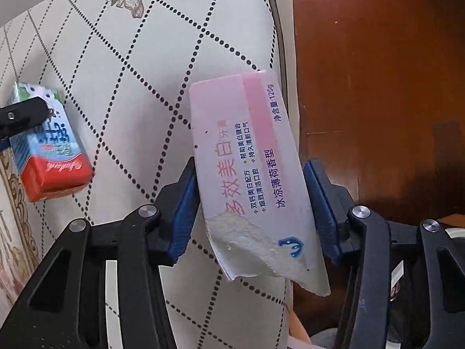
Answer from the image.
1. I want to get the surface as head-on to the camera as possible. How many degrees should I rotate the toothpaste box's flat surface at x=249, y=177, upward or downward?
turn it 10° down
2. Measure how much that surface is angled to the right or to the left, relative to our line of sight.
3° left
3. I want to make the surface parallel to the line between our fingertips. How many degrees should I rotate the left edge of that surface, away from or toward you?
turn it 2° toward me
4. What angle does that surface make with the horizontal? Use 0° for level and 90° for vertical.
14°
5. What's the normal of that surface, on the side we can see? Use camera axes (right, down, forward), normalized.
x=-0.11, y=-0.19, z=-0.98
